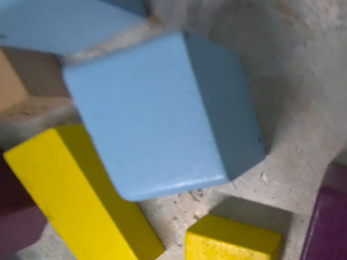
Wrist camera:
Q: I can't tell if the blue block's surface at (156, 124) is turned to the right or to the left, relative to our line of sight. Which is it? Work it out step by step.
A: Normal (right, down, forward): [-0.55, 0.12, -0.83]
Result: to the left
